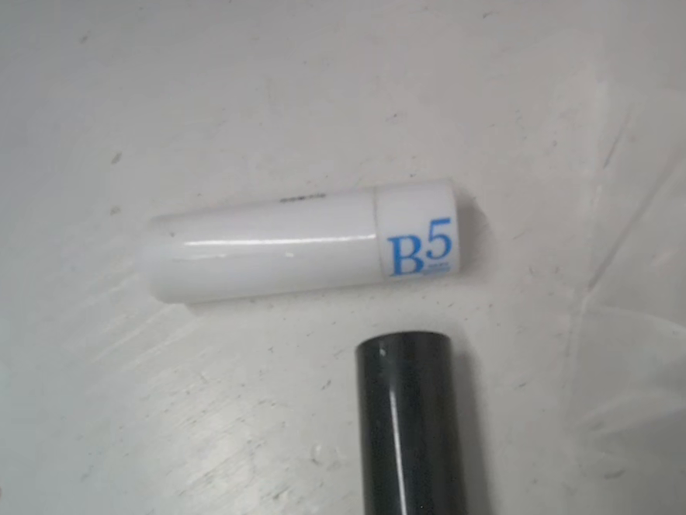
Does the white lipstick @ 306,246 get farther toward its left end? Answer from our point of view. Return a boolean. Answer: true
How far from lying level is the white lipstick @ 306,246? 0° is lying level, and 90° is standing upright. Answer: 2 degrees
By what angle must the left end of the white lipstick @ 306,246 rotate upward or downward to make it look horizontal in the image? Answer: turn it upward by 8 degrees
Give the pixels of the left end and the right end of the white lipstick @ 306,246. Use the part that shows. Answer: 141,268 and 461,224
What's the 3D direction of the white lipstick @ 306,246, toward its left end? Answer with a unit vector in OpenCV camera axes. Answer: x=-0.98, y=0.13, z=0.16
